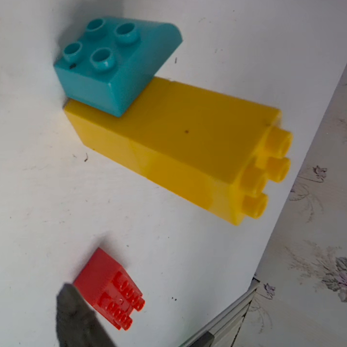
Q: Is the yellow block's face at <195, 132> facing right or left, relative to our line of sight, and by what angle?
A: left by 6 degrees
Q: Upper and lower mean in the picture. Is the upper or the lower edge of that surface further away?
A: the upper edge
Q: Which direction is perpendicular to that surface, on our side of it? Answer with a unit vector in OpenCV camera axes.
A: x=-0.11, y=-0.50, z=-0.86
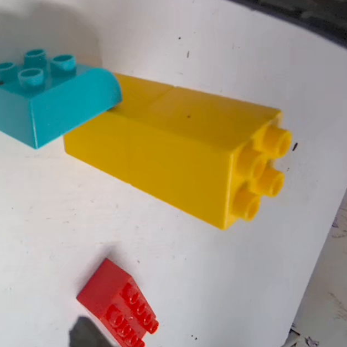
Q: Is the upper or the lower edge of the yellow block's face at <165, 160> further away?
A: the lower edge
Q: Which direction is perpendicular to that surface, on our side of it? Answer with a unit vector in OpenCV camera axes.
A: x=-0.55, y=0.49, z=-0.68
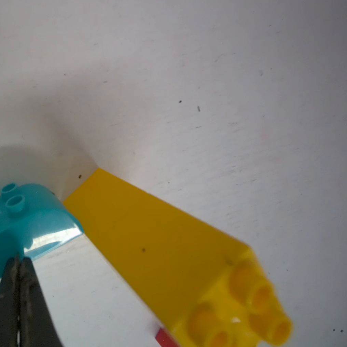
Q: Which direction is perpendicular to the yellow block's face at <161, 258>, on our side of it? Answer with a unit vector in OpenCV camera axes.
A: x=-0.36, y=-0.64, z=-0.68
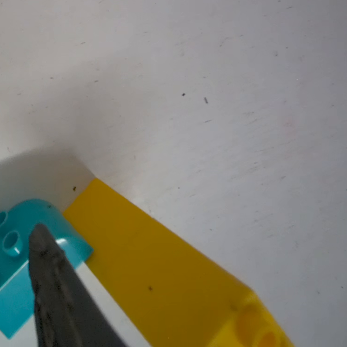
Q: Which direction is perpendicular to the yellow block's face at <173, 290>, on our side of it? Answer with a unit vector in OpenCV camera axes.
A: x=-0.45, y=-0.57, z=-0.68
